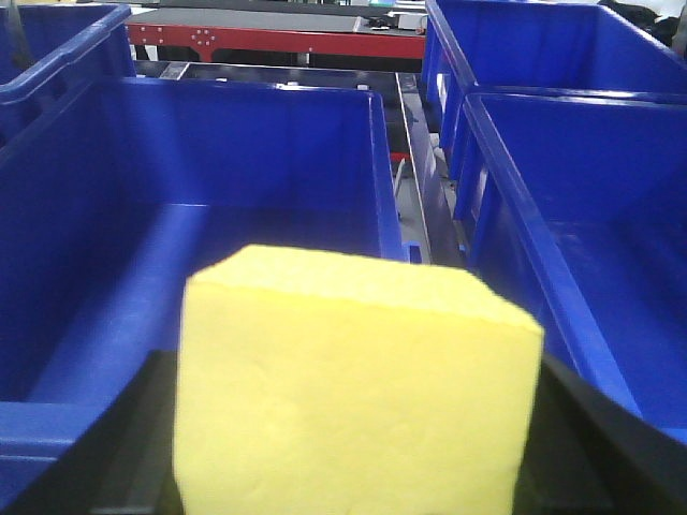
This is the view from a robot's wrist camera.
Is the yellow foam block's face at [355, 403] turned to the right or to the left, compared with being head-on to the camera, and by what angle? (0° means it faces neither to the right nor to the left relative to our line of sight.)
2 degrees to the right.
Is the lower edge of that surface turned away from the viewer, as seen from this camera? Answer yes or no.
Yes.
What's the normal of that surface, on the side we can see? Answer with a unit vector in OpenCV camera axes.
(0.01, 0.31, -0.95)
